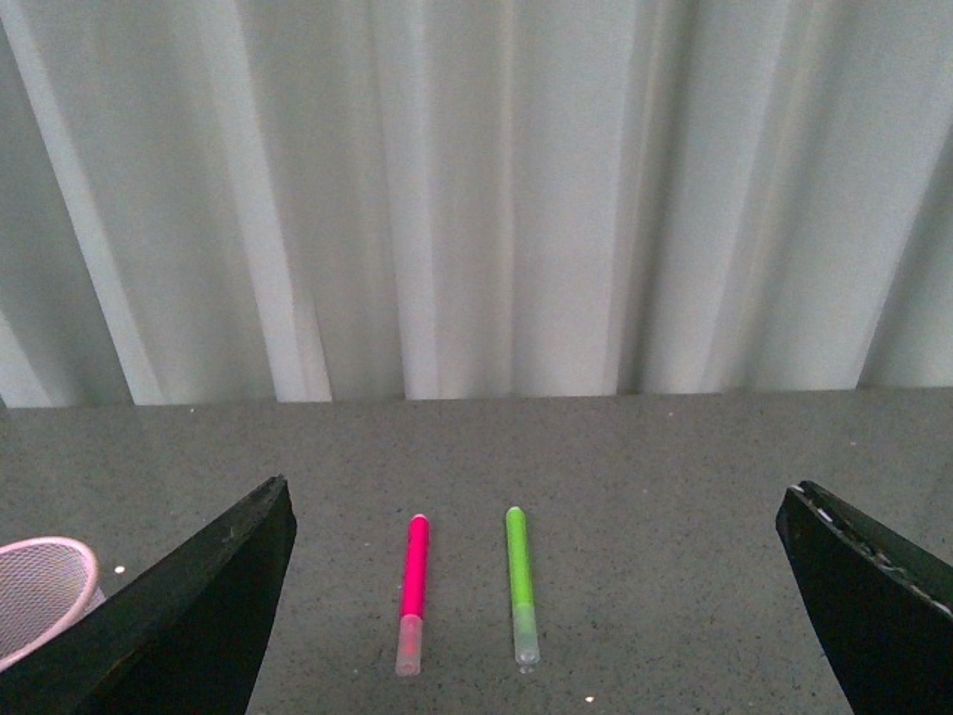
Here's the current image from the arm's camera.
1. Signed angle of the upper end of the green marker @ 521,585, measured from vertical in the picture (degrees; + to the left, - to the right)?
5
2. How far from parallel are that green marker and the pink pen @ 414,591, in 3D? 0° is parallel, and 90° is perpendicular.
1 degree
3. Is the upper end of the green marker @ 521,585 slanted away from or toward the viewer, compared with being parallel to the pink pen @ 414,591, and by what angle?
0 degrees
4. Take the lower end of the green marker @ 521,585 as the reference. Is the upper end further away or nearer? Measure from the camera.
further away
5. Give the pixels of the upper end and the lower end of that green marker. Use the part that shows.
514,507 and 528,670
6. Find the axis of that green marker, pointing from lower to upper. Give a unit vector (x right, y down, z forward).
(-0.01, -0.53, 0.85)
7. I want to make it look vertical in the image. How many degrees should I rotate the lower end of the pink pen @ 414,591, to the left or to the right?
turn it right by 4 degrees
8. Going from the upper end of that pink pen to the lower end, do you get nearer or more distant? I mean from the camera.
nearer
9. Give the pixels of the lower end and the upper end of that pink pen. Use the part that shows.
407,675 and 419,514
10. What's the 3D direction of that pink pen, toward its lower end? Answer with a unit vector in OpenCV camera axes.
(0.02, 0.53, -0.85)
